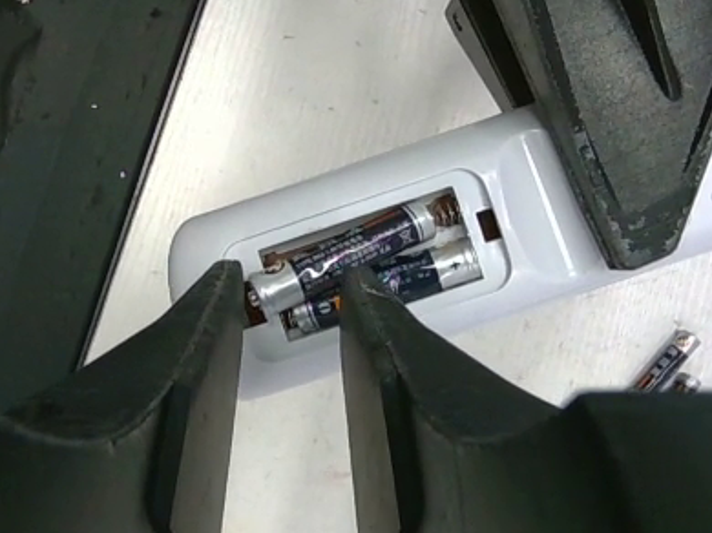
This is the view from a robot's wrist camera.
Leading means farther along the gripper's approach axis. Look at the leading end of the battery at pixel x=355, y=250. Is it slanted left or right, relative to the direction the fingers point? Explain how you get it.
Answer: Ends: right x=456, y=203; left x=255, y=296
Axis, left to right (right, down, forward): x=0.91, y=-0.42, z=0.03
Fingers: x=-0.04, y=-0.82, z=0.57
Result: right
